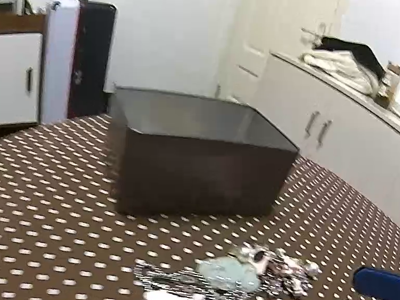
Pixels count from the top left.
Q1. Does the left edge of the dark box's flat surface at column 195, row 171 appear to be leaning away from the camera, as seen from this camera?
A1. no

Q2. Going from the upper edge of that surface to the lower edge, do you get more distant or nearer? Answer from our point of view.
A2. more distant

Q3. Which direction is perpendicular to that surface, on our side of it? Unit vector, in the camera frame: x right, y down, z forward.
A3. x=0.34, y=0.51, z=-0.79

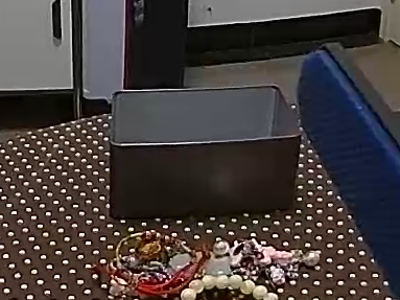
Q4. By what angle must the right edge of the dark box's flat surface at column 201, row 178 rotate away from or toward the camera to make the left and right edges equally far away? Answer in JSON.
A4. {"turn": "toward", "degrees": 8}

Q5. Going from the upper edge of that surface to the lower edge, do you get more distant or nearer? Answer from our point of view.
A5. more distant

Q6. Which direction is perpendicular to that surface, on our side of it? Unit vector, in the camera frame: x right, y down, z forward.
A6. x=0.12, y=0.52, z=-0.85

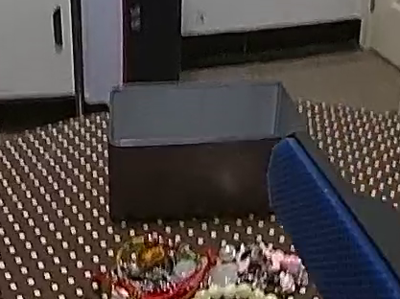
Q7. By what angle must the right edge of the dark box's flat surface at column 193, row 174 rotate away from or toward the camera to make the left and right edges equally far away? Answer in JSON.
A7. {"turn": "toward", "degrees": 8}

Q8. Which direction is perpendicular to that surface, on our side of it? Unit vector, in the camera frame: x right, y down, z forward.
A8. x=0.12, y=0.51, z=-0.85

